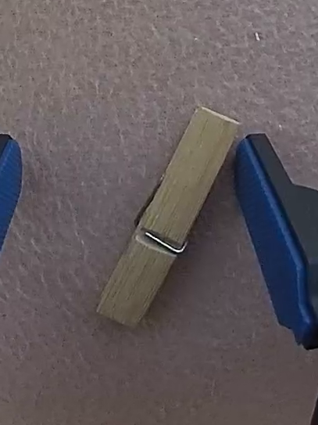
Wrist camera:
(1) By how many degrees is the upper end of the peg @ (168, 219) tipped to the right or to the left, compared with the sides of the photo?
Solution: 26 degrees right
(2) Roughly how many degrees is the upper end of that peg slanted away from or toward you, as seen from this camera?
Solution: 10 degrees toward
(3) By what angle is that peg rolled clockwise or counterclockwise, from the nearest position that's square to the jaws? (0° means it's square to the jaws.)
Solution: 27 degrees CW
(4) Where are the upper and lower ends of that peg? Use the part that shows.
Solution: (218, 112) and (114, 322)
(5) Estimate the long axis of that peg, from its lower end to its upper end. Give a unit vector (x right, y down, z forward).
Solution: [0.42, -0.89, -0.16]
